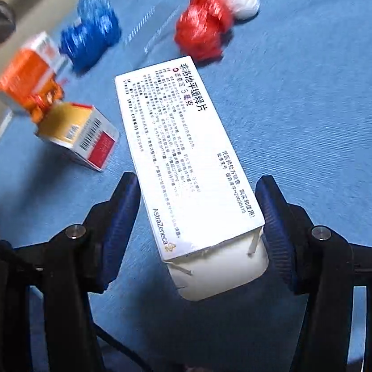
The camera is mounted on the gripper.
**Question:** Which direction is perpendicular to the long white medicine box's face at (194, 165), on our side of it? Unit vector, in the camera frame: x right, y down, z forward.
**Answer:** [-0.06, -0.33, -0.94]

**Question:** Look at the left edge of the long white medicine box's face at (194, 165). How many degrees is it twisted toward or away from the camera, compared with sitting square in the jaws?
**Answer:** away by 2°

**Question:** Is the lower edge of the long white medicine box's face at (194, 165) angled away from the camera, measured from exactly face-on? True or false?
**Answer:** false

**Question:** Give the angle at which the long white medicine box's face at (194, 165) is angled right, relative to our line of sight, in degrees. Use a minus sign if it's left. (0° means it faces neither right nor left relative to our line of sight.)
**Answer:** -2

